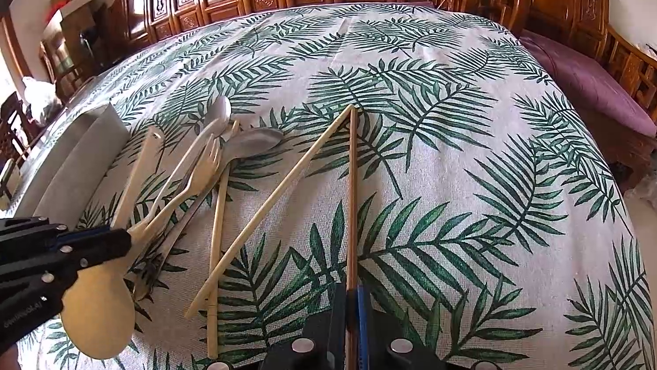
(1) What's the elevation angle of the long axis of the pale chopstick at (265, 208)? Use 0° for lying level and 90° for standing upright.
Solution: 0 degrees
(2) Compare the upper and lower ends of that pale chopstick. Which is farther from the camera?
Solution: The upper end
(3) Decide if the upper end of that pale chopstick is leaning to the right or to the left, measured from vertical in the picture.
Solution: To the right
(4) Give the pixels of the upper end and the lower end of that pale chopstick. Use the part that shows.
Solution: (354, 106) and (187, 318)
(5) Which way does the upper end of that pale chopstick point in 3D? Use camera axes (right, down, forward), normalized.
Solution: (0.52, -0.69, 0.50)
